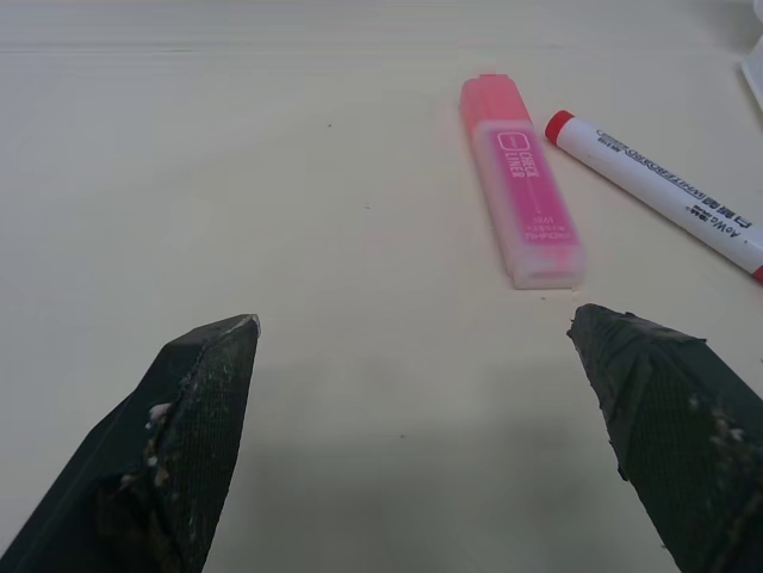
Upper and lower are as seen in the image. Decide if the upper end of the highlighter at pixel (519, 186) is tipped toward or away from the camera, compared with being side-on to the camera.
away from the camera
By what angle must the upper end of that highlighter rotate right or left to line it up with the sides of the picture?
turn it 19° right
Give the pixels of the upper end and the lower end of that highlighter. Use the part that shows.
(481, 74) and (555, 293)
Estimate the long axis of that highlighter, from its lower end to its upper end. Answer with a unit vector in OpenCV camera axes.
[-0.06, -0.81, 0.58]
